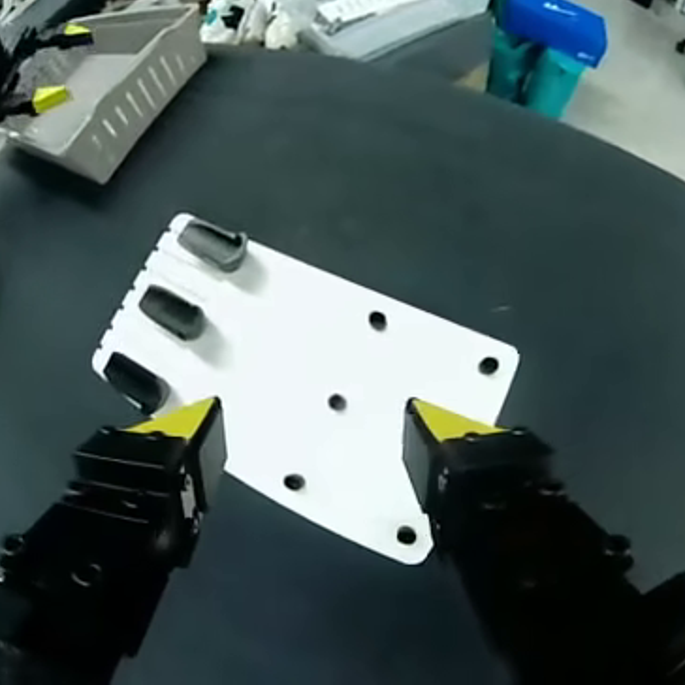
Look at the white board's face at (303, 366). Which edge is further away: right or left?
Left
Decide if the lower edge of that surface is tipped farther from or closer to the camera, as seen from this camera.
Closer
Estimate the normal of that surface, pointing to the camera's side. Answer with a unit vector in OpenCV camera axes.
x=-0.14, y=-0.22, z=-0.97
